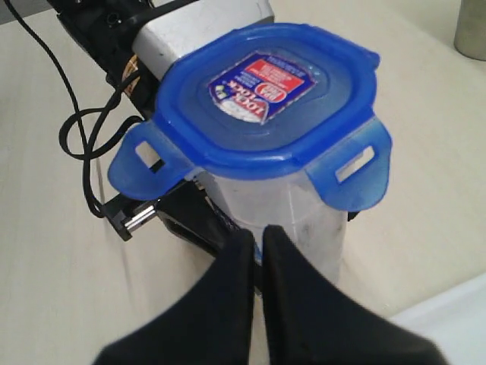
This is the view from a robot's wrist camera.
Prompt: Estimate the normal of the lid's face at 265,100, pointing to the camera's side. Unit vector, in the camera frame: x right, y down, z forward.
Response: x=-0.15, y=-0.55, z=-0.82

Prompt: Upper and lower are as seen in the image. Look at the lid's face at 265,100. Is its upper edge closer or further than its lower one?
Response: Further.

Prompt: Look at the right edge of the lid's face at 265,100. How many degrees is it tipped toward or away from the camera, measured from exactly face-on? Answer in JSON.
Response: {"direction": "toward", "degrees": 8}

